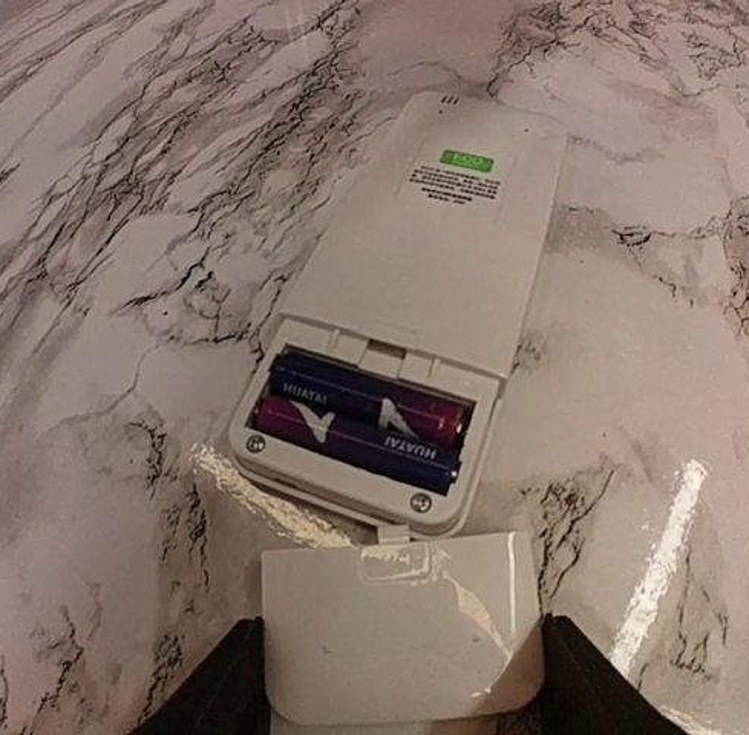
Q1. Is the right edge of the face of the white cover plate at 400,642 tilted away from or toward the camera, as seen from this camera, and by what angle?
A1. 2 degrees toward

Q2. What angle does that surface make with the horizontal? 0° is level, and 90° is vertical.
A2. 2 degrees

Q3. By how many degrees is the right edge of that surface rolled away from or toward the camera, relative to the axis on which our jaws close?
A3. 0 degrees

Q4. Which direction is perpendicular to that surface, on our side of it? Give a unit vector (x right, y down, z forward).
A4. (-0.07, -0.45, -0.89)

